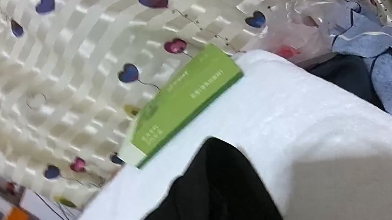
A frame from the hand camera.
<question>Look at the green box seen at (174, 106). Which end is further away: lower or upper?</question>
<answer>lower</answer>
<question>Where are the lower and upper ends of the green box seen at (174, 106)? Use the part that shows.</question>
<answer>(125, 162) and (227, 54)</answer>
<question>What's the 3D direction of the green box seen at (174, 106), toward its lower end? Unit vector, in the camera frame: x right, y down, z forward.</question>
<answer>(-0.69, 0.71, 0.10)</answer>
